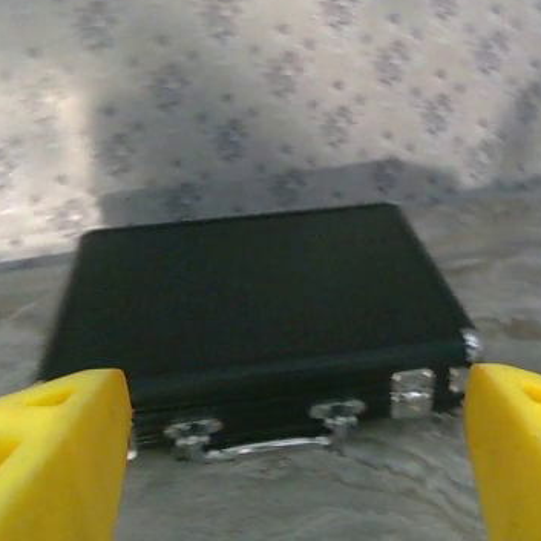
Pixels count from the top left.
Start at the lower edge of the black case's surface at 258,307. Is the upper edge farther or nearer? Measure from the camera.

farther

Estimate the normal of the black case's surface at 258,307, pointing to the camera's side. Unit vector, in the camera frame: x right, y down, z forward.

[-0.04, -0.80, -0.60]

